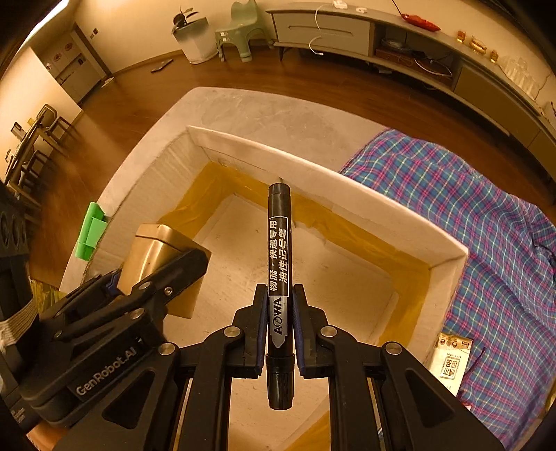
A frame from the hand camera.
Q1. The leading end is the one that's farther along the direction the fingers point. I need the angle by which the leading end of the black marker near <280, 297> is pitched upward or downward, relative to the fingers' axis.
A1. up by 61 degrees

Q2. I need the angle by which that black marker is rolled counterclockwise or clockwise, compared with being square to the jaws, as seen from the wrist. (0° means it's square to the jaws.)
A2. 0 degrees

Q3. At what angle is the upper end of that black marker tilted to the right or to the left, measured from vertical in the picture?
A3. 0 degrees

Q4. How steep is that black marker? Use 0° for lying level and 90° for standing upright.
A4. 6 degrees

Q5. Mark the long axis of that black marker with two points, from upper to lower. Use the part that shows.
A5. <279, 183> and <280, 409>

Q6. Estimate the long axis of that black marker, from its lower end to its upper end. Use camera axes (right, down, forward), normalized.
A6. (-0.01, -0.96, 0.28)

